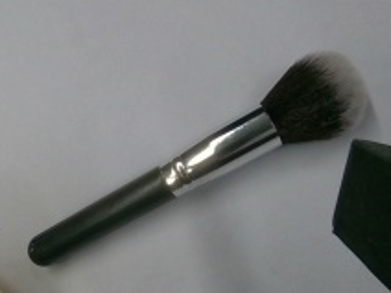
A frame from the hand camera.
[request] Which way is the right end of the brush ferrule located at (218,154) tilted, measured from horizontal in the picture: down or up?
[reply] up
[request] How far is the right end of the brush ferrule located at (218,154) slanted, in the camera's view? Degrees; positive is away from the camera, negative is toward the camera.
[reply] -5
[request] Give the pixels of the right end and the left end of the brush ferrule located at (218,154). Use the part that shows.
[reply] (272,123) and (167,183)
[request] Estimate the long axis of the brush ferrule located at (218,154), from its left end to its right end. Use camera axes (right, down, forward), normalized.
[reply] (0.86, -0.50, -0.12)
